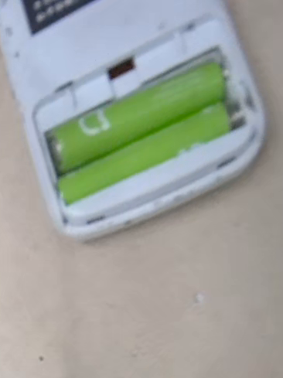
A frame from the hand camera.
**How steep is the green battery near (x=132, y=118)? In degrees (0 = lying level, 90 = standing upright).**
1 degree

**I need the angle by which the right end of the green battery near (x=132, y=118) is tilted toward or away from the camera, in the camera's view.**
10 degrees away

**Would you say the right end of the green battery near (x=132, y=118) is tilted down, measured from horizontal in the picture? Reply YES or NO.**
NO

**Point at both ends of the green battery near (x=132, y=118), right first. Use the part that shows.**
(x=224, y=75) and (x=51, y=155)

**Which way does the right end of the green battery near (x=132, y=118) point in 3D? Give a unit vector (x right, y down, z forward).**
(0.94, -0.30, 0.16)

